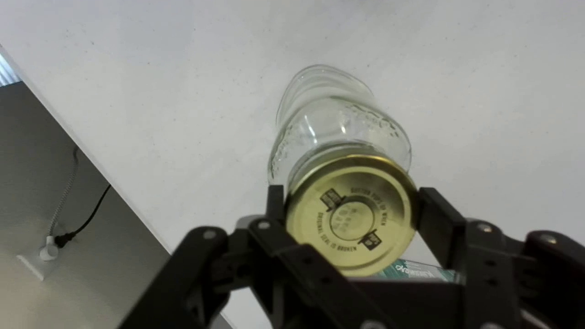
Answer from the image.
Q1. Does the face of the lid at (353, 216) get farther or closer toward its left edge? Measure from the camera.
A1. Closer.

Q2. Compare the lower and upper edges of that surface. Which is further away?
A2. Lower.

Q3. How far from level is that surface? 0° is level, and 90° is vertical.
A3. 12°.

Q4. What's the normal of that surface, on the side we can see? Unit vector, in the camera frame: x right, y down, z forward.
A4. [0.09, 0.27, -0.96]

